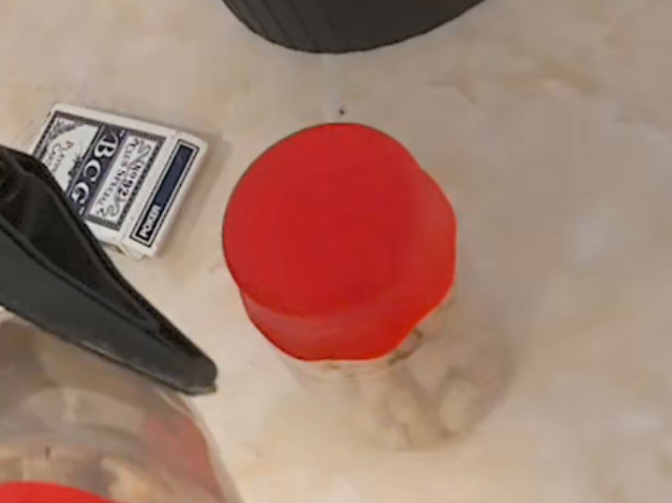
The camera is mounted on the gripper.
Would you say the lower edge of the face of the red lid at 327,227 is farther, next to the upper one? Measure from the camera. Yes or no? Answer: no
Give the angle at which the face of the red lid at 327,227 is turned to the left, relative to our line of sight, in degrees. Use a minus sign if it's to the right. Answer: 16
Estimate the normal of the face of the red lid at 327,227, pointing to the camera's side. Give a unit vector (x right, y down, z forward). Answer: (-0.25, -0.40, -0.88)
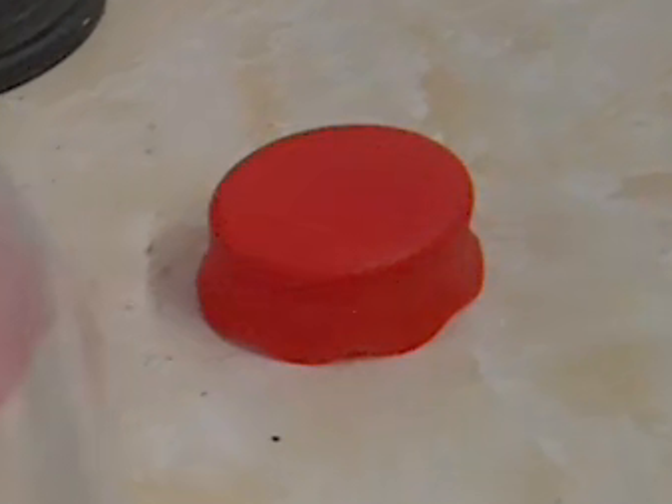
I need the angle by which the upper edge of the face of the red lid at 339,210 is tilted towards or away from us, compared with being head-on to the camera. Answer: away by 49°
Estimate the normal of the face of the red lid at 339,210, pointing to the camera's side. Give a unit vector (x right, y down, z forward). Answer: (0.01, -0.74, -0.67)
